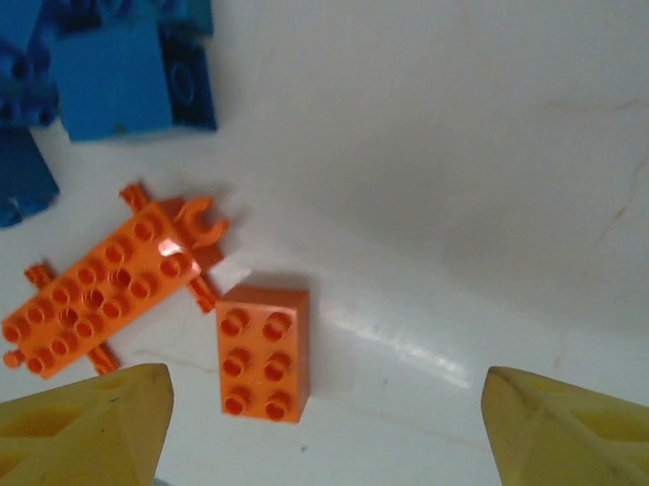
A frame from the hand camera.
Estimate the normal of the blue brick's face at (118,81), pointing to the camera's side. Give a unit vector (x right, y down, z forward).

x=-0.18, y=0.22, z=-0.96

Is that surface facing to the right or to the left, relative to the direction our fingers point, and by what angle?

10 degrees left.

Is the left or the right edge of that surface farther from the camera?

Left.

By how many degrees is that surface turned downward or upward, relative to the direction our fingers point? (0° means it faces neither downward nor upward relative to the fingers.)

14 degrees up.

